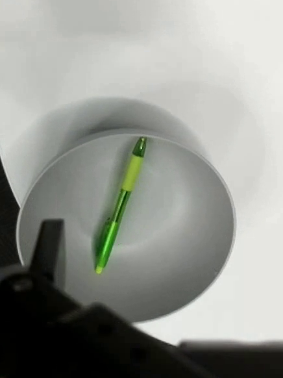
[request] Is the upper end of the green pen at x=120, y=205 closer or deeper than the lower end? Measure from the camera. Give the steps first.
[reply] Ends: upper x=145, y=137; lower x=95, y=273
Axis, lower to upper (right, down, forward): [0.32, -0.82, -0.48]
Result: Closer
